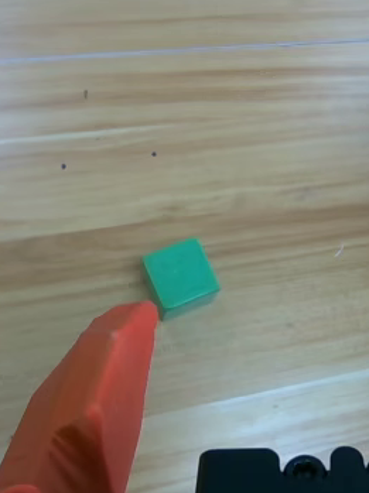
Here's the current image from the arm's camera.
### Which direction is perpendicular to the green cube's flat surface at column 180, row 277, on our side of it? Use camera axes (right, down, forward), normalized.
x=0.08, y=-0.31, z=-0.95

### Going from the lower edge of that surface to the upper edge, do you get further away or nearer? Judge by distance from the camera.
Further away

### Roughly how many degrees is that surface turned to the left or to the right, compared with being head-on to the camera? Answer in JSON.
{"direction": "right", "degrees": 4}

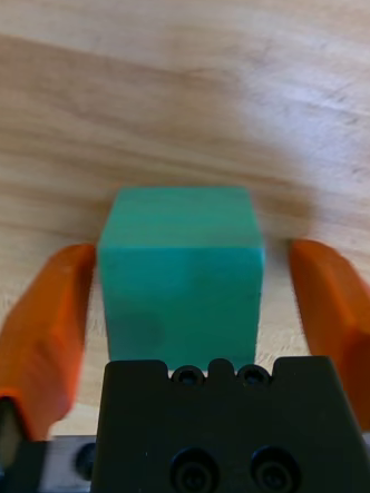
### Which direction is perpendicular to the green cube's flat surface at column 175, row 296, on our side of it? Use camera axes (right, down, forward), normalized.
x=0.00, y=0.47, z=-0.88

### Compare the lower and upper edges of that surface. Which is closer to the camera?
The upper edge

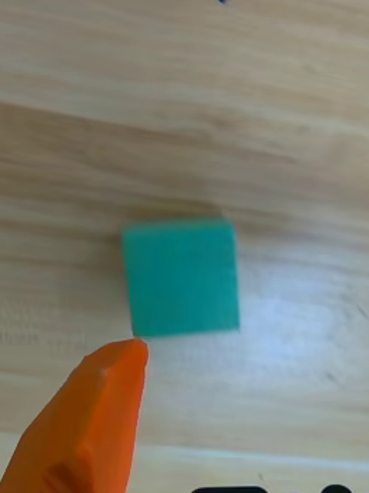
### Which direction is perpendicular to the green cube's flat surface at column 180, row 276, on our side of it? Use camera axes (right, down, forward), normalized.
x=0.02, y=0.12, z=-0.99

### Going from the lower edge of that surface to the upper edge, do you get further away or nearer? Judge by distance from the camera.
Nearer

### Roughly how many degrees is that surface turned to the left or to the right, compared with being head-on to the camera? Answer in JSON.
{"direction": "right", "degrees": 1}

